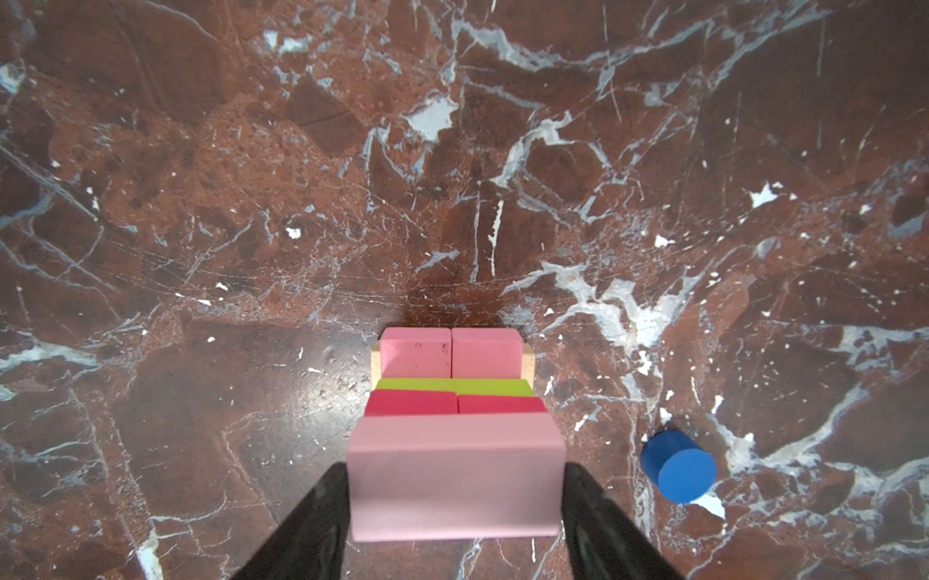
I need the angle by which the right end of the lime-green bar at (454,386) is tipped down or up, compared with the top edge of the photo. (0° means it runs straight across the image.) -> 2 deg down.
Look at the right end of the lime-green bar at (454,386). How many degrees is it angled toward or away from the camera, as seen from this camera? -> 4 deg toward.
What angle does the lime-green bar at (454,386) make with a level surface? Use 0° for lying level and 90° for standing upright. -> 7 deg.
